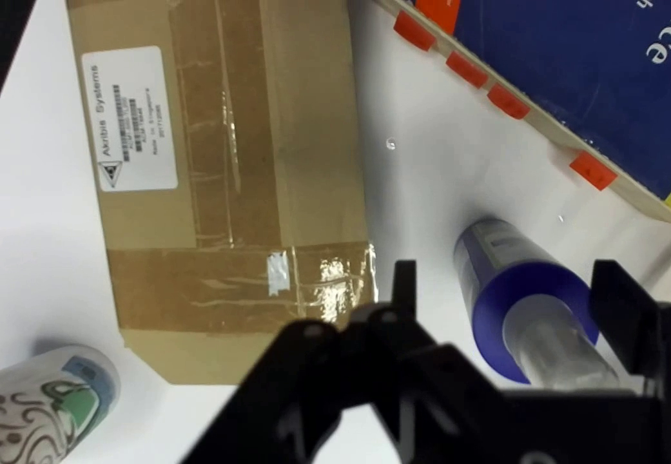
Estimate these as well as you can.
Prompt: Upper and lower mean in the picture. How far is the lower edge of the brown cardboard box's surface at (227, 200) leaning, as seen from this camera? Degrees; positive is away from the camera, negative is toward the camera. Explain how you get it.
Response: Normal (right, down, forward): [-0.28, 0.15, -0.95]
Result: 6

